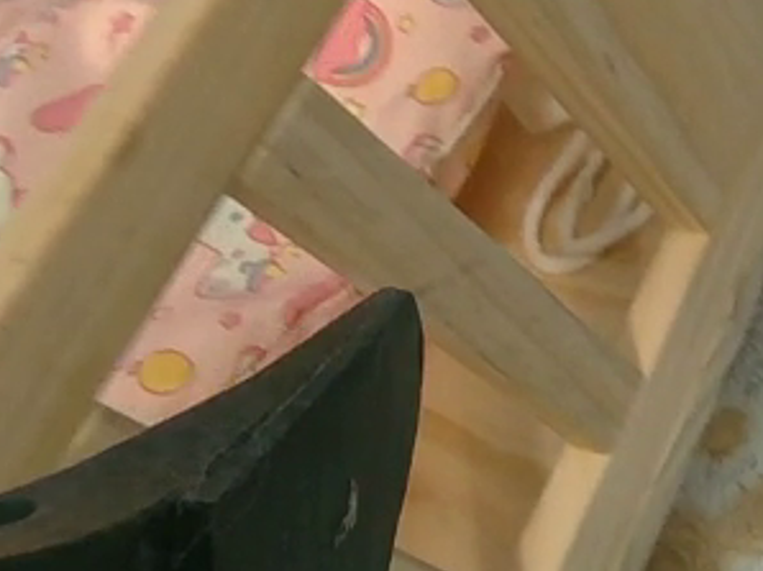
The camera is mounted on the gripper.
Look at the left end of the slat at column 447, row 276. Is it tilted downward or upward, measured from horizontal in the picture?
upward
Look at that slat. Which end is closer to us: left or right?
the left end
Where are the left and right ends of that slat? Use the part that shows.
column 265, row 124 and column 625, row 424
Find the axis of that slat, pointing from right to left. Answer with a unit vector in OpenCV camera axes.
x=-0.60, y=-0.47, z=-0.65
